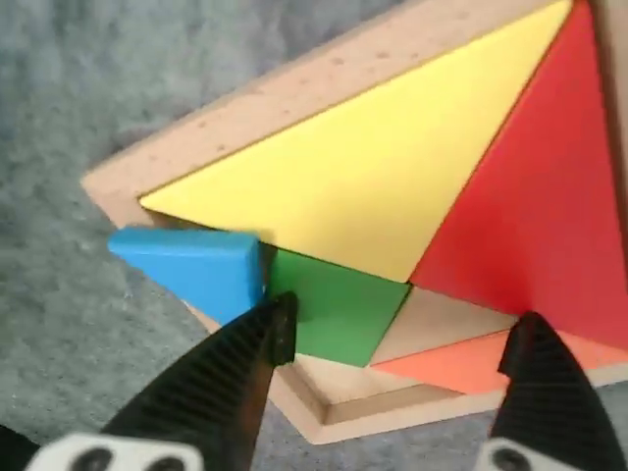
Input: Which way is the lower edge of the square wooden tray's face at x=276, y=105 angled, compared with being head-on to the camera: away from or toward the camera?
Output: Away from the camera.
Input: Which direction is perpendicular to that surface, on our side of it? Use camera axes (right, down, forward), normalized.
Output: (-0.06, 0.62, -0.79)
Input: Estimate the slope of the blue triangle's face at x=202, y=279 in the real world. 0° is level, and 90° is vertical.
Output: 13 degrees.
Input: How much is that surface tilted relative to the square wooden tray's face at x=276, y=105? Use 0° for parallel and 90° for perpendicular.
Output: 12 degrees.
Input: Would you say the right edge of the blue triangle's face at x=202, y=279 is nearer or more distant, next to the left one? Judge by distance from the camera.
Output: Nearer.
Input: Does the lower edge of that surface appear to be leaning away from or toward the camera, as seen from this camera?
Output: Away from the camera.
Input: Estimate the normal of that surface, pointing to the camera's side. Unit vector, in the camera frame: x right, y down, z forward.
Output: (-0.09, 0.76, -0.64)
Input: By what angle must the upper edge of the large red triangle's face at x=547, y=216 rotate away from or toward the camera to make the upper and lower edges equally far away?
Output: Turn it away from the camera by 39 degrees.
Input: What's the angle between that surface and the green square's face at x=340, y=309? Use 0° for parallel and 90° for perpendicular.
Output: 2 degrees.
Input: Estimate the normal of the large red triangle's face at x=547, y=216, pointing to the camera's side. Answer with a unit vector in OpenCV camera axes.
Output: (-0.05, 0.63, -0.77)
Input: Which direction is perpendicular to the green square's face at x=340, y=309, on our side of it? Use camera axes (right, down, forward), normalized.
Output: (-0.08, 0.62, -0.78)
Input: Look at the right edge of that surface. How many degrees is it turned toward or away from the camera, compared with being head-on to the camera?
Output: Toward the camera by 3 degrees.
